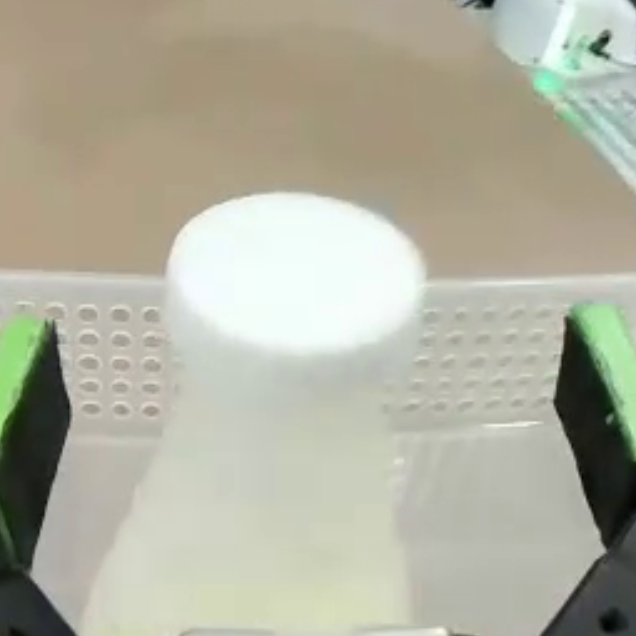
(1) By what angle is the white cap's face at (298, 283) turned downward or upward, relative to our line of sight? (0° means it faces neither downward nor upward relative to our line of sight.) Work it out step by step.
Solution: Normal (right, down, forward): [0.08, -0.70, -0.71]
Result: 47° up
